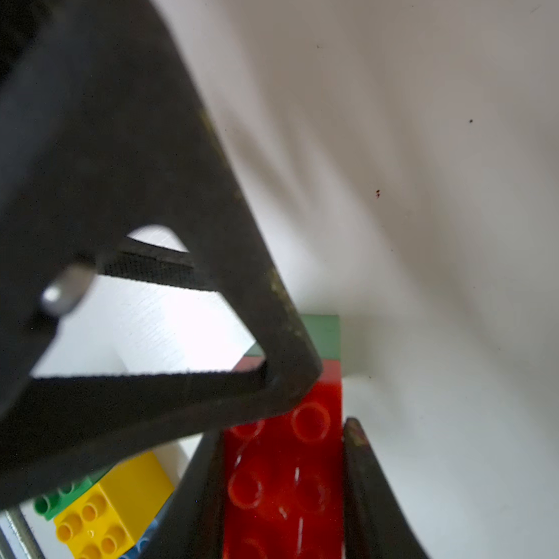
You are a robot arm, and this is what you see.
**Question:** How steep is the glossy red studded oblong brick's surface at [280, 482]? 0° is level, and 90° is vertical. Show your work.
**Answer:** Normal (right, down, forward): x=-0.08, y=-0.17, z=-0.98
Up: x=-0.12, y=0.07, z=-0.99
Result: 14 deg.

